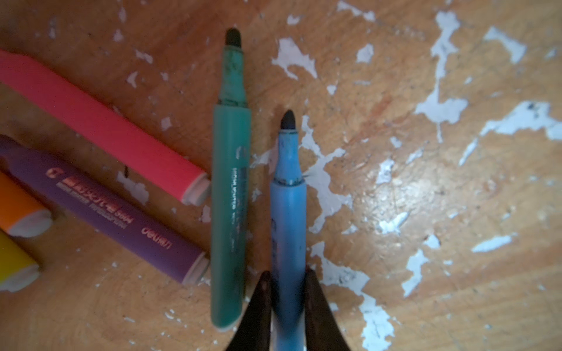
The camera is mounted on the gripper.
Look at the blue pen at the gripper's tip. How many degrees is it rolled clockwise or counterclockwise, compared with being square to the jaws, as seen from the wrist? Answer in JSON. {"direction": "none", "degrees": 0}
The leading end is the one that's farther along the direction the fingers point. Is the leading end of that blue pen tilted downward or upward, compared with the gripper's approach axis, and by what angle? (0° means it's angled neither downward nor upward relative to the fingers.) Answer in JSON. {"direction": "up", "degrees": 72}
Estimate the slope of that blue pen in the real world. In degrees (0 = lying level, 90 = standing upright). 4 deg
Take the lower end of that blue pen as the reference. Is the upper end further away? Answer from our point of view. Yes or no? no
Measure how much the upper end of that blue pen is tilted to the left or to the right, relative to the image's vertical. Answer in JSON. {"direction": "none", "degrees": 0}
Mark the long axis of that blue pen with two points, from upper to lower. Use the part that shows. column 287, row 110 and column 287, row 350
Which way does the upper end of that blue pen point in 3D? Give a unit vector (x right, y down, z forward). (0.00, -0.98, -0.18)
